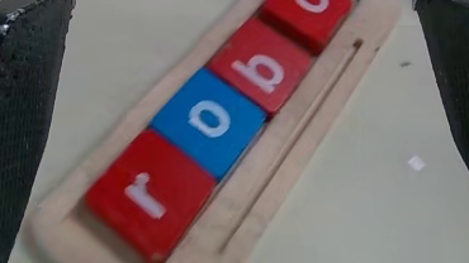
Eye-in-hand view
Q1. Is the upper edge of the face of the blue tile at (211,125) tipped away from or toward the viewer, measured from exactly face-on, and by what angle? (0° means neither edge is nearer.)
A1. Away by 24 degrees

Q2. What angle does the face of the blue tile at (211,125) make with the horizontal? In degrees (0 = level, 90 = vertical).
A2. 1 degree

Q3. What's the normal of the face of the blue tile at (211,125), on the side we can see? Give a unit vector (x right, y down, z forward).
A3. (0.21, -0.40, -0.89)

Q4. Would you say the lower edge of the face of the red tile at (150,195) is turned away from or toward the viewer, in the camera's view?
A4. Toward

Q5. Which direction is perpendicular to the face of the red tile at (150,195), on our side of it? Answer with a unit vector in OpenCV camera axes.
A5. (0.20, -0.38, -0.90)

